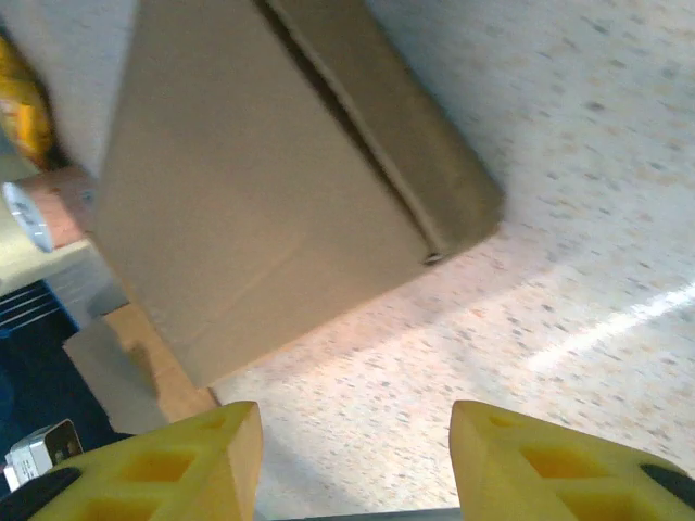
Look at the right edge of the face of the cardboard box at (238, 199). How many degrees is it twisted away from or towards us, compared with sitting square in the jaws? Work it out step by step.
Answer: Normal (right, down, forward): (-0.60, 0.42, -0.68)
Line between the fingertips: (1.00, -0.01, -0.01)
Result: towards us by 37 deg
